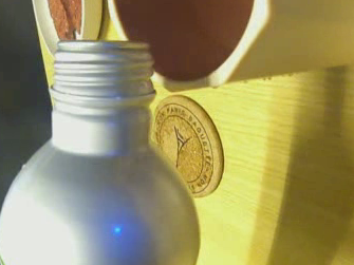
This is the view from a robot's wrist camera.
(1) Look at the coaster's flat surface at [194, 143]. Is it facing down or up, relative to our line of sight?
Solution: Down.
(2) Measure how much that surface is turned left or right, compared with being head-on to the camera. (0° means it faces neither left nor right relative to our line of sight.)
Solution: Left by 49°.
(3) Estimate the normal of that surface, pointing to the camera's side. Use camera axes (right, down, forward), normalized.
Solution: (-0.75, 0.27, -0.60)
